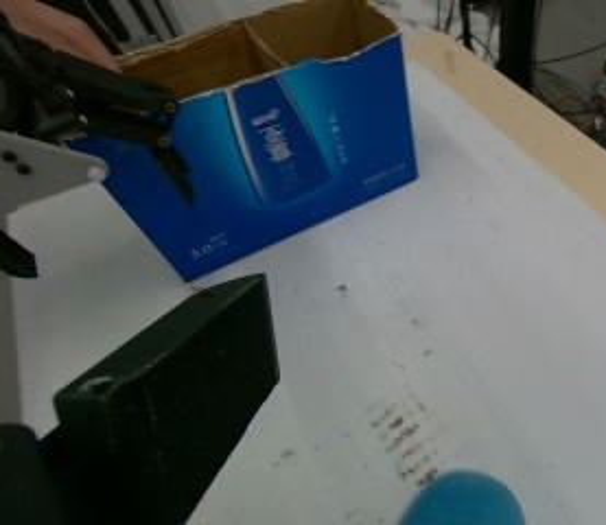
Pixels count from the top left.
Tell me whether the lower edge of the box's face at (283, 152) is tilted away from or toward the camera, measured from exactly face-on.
Away

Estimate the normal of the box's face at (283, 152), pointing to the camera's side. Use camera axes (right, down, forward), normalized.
(0.33, 0.67, -0.66)

